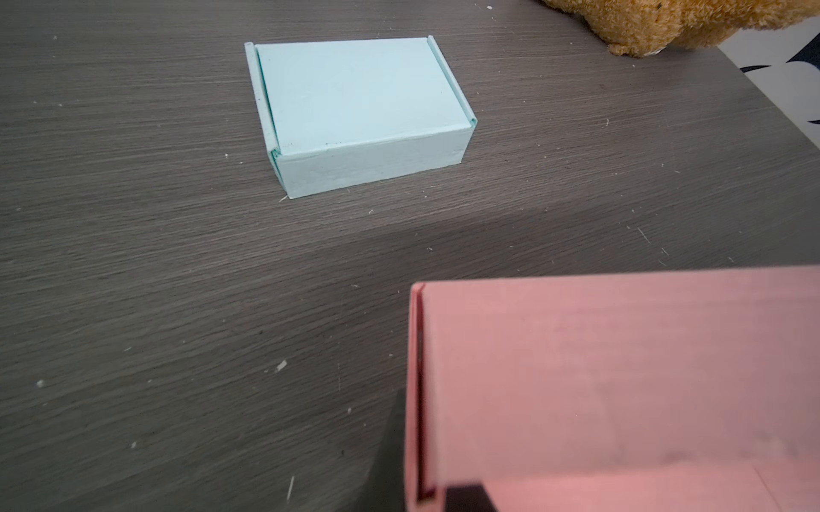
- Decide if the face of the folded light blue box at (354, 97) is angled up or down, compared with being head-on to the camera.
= Up
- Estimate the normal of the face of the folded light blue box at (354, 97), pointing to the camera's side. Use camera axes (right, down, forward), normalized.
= [0.16, -0.39, -0.91]
